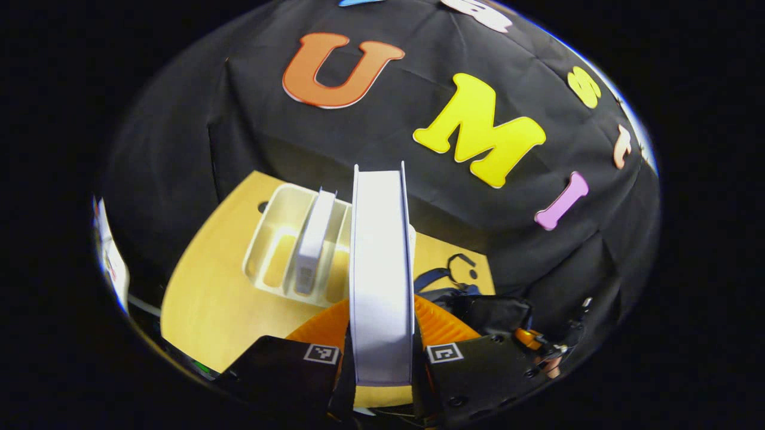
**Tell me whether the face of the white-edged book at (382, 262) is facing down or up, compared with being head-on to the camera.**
Up.

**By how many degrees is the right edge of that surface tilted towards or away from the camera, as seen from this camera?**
Towards by 1°.

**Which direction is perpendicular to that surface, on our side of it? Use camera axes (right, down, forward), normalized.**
(-0.02, -0.46, -0.89)

